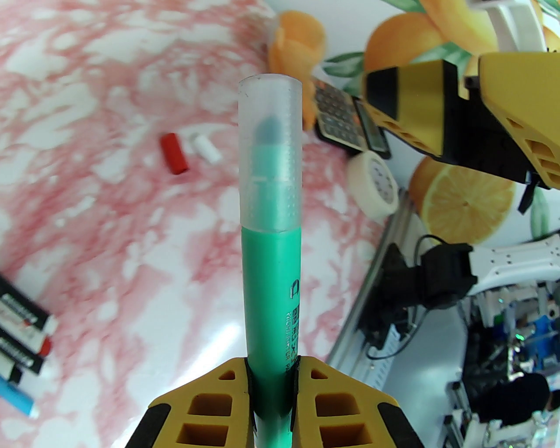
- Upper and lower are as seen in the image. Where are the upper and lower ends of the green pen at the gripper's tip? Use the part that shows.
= (272, 74) and (270, 447)
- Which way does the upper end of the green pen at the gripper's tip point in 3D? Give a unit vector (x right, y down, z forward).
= [0.01, -0.99, -0.17]
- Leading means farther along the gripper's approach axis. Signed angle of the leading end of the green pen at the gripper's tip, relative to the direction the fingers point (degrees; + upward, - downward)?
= 73
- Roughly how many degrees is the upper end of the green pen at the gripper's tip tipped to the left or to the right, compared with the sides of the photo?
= 0°
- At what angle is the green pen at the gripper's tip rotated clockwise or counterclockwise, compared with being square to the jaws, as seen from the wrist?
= 0°
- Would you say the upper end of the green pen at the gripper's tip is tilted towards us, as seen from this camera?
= yes
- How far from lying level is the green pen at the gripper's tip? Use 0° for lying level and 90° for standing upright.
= 24°
